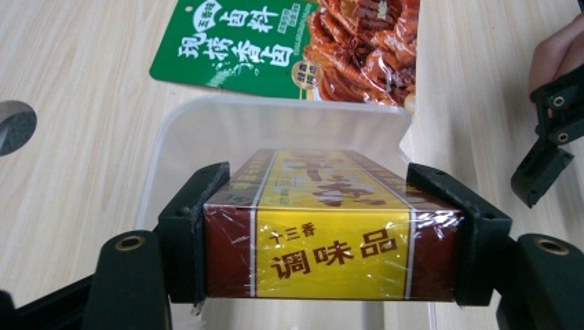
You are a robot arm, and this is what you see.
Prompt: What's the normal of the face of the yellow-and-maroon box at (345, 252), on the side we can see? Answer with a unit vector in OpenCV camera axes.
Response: (0.01, 0.20, -0.98)

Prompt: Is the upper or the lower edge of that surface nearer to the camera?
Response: Upper.

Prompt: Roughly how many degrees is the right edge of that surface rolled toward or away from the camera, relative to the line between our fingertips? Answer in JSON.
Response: {"direction": "away", "degrees": 1}

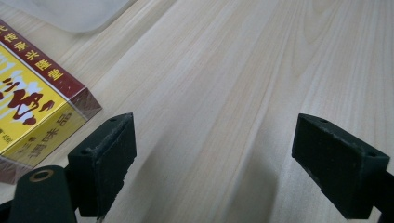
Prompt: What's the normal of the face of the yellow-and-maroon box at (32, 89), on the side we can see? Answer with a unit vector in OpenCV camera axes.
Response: (0.04, -0.45, -0.89)

